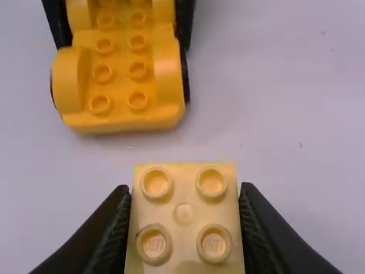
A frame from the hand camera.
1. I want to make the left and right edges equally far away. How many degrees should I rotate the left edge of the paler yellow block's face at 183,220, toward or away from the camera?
Turn it 2° toward the camera
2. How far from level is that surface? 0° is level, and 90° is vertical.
1°
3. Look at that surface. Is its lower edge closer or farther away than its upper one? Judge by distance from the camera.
Closer
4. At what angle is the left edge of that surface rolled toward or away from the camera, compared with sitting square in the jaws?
1° away
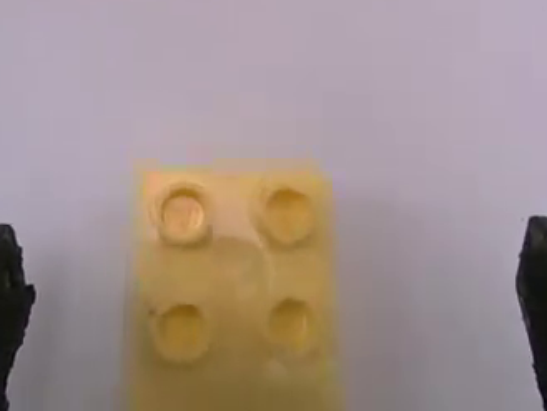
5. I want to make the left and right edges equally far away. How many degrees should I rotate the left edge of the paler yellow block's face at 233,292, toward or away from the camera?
Turn it 2° away from the camera
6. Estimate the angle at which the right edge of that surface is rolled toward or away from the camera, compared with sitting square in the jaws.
5° away
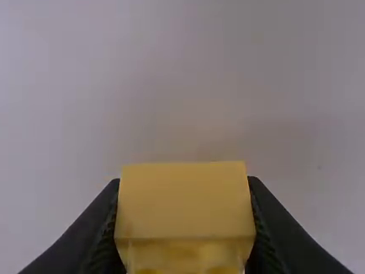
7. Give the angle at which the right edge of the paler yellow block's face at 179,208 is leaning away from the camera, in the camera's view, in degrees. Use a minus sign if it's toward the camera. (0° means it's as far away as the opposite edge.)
-3
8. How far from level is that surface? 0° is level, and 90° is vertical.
55°
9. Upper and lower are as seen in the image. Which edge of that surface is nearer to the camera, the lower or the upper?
Lower
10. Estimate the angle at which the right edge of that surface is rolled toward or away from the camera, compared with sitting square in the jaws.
1° toward
